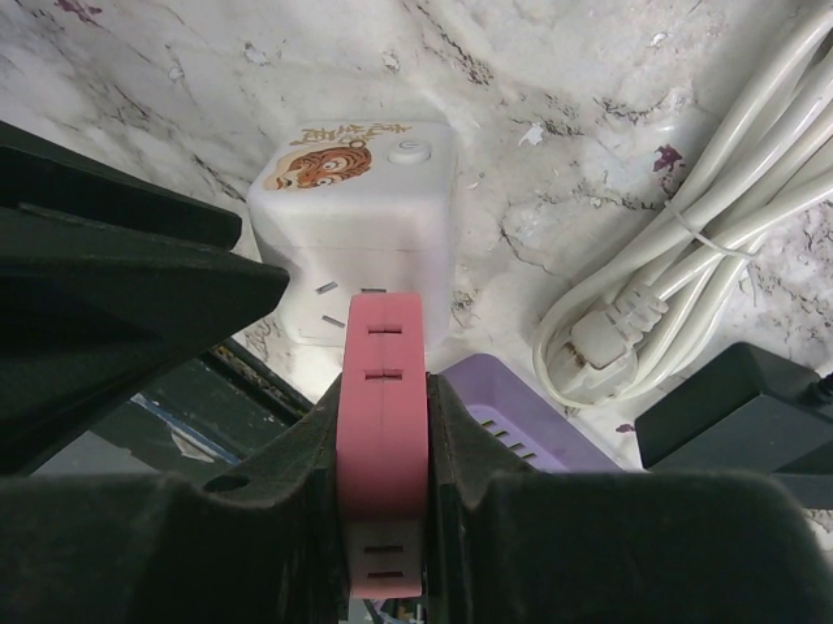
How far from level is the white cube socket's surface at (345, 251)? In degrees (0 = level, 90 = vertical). 0 degrees
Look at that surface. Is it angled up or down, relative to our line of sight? Down
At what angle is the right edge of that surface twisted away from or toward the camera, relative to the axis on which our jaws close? Toward by 7 degrees
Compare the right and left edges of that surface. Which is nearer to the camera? Right
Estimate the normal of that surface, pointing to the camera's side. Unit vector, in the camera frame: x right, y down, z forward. [-0.13, 0.66, -0.74]
